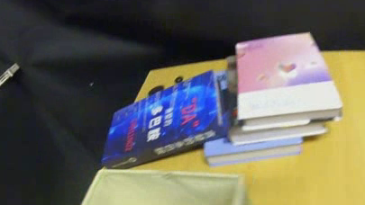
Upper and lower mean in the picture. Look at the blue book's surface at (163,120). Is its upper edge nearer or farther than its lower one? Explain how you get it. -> Normal (right, down, forward): (-0.49, -0.66, -0.57)
Result: Farther.
